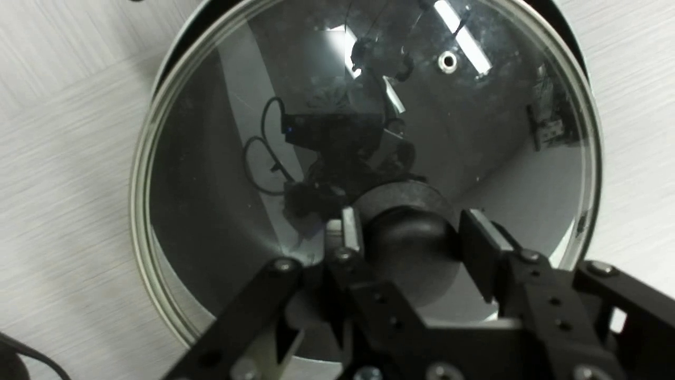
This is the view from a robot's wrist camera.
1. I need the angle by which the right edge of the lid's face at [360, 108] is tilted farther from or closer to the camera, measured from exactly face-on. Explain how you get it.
Normal (right, down, forward): [0.05, 0.22, -0.97]
Result: farther from the camera by 6 degrees
